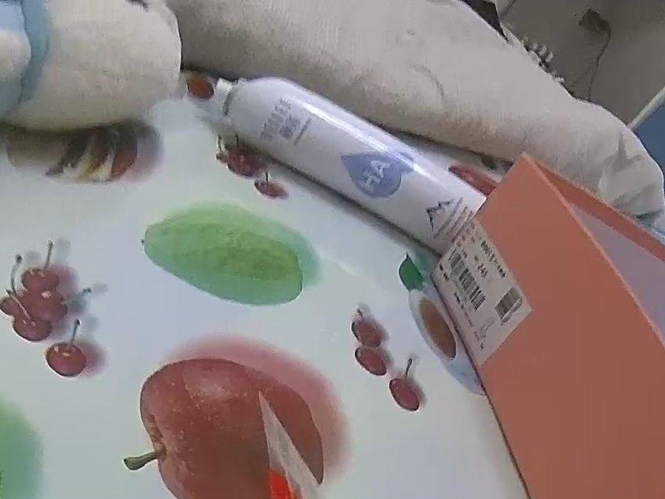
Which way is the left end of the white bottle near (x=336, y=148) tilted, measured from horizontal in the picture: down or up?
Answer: Up
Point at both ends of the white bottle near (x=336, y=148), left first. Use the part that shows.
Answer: (x=202, y=79) and (x=463, y=229)
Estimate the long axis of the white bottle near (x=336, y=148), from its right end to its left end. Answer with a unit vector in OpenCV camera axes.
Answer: [-0.85, -0.53, -0.03]
